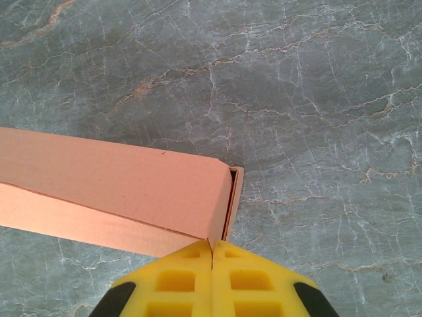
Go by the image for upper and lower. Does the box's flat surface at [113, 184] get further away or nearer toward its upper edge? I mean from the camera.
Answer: further away
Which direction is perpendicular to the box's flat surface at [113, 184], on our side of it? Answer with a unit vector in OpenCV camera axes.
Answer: x=0.02, y=-0.75, z=-0.66
